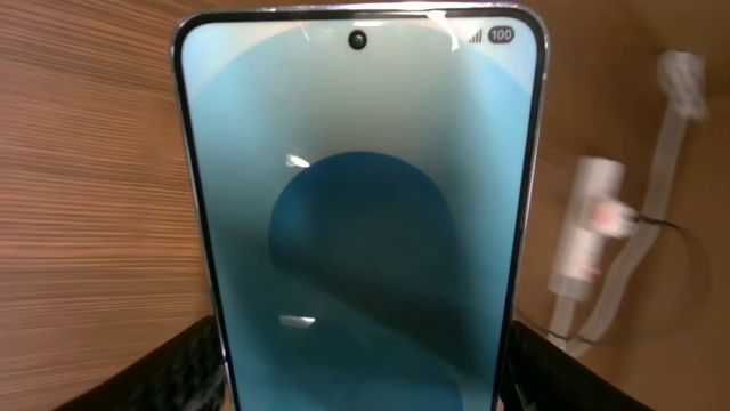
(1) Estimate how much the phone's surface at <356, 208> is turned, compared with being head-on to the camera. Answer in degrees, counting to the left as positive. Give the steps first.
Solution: Normal (right, down, forward): x=0.00, y=0.27, z=-0.96
Result: 1
